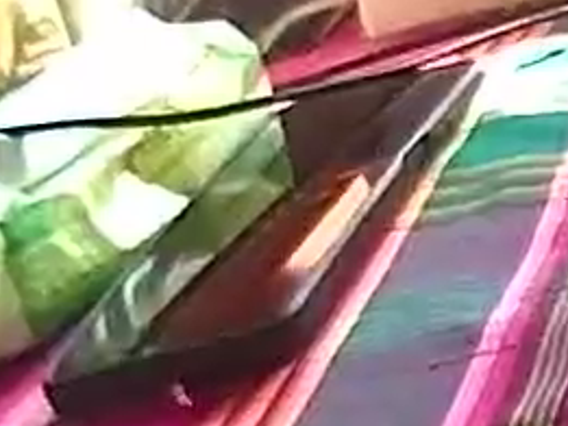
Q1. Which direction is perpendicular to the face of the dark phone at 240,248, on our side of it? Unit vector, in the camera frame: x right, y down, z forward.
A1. [-0.34, -0.89, -0.31]

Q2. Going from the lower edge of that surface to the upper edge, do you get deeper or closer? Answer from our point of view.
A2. Deeper.

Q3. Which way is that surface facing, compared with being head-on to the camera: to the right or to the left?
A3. Left.

